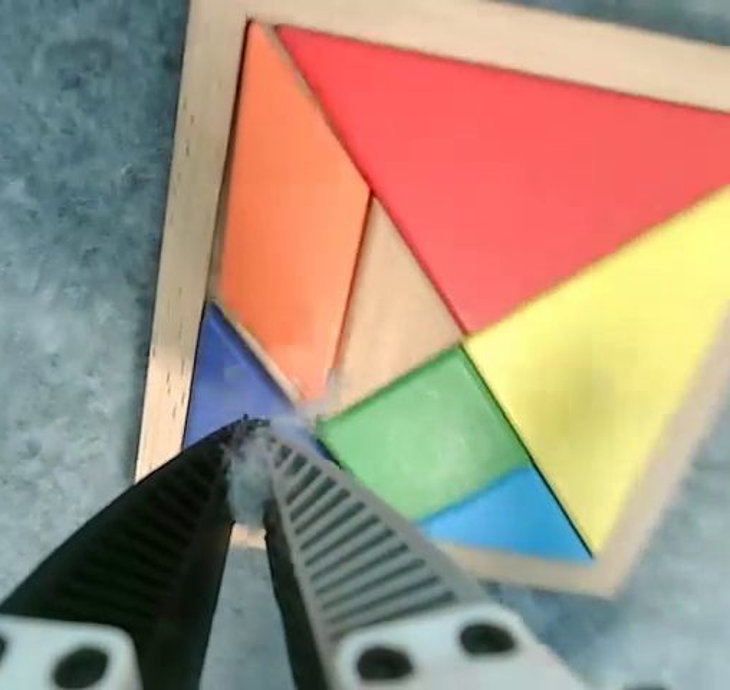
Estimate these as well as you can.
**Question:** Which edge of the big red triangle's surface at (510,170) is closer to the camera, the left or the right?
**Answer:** Left.

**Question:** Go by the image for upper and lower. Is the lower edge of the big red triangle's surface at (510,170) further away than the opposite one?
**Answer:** Yes.

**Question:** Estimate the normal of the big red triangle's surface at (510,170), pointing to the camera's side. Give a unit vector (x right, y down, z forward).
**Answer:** [0.16, 0.38, -0.91]

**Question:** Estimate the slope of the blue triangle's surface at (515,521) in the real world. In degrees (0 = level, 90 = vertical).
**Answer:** 3 deg.

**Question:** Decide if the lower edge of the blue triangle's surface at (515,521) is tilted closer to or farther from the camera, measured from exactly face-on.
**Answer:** Farther.

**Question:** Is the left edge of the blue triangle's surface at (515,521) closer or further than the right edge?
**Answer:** Closer.

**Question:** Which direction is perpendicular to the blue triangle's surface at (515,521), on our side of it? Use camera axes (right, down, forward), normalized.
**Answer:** [0.16, 0.41, -0.90]

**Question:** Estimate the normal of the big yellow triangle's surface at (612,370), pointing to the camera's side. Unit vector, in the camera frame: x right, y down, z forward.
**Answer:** [0.18, 0.39, -0.90]

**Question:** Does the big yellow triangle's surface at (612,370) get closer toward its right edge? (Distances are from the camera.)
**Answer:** No.

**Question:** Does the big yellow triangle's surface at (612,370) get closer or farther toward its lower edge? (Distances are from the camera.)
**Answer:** Farther.

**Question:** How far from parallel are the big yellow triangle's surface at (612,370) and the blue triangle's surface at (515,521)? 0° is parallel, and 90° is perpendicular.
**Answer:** 2 deg.

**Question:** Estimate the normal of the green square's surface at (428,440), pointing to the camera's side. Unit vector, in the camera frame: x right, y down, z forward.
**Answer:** [0.16, 0.39, -0.91]

